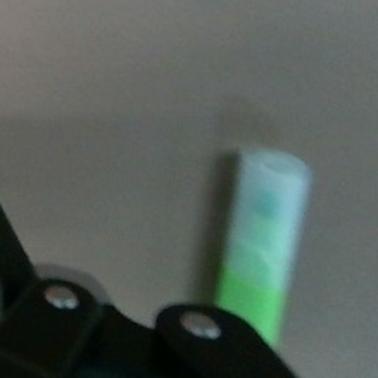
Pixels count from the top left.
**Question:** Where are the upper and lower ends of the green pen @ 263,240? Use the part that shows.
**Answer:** 278,151 and 247,335

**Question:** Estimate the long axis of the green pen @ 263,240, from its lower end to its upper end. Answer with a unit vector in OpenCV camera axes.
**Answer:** x=0.19, y=-0.89, z=-0.41

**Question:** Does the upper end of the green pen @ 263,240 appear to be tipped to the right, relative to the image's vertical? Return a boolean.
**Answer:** True

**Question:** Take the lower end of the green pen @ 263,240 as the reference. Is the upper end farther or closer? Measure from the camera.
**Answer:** Closer.

